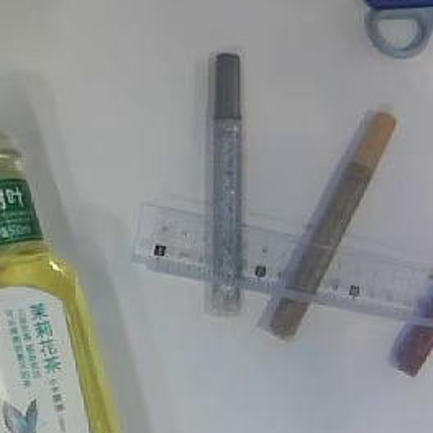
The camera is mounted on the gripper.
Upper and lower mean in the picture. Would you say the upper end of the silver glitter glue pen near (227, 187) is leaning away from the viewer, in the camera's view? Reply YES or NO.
YES
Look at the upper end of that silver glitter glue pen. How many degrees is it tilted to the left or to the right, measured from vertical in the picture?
0 deg
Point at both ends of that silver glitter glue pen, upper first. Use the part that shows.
(228, 54) and (226, 314)
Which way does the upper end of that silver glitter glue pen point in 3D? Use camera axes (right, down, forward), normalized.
x=0.01, y=-0.99, z=0.14
